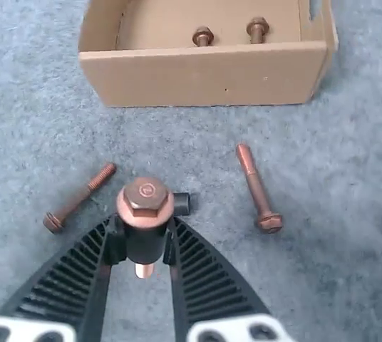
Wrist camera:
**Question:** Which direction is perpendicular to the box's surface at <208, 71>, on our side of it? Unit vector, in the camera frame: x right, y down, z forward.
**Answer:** x=-0.09, y=0.91, z=-0.41

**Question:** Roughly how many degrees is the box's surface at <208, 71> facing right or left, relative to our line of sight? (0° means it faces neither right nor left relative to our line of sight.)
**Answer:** left by 4°

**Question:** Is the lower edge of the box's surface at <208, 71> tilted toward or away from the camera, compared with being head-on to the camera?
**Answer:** away

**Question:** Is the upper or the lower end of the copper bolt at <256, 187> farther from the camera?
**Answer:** upper

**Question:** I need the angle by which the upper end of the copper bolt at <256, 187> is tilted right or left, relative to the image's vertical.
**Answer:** left by 20°

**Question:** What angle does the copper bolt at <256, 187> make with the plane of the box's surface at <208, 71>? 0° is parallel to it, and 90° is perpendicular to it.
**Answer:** 72°

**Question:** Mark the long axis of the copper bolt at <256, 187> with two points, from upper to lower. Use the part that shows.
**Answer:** <240, 144> and <272, 233>

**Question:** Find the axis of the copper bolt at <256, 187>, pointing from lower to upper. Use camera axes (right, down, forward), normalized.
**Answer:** x=-0.19, y=-0.83, z=0.53

